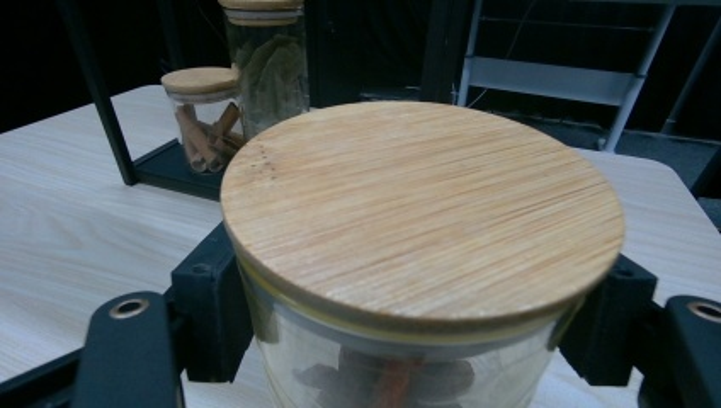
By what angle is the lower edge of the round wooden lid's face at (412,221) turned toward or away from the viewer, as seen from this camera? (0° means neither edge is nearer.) 50 deg toward the viewer
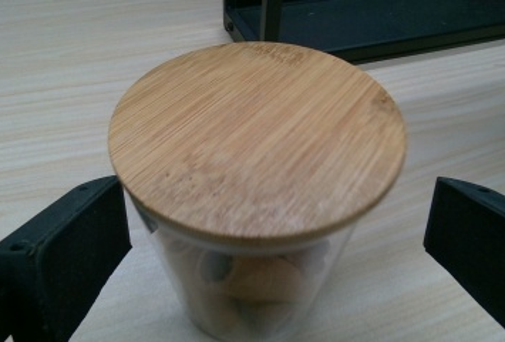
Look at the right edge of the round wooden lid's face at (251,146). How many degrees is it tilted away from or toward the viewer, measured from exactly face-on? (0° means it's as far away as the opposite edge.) 0 deg
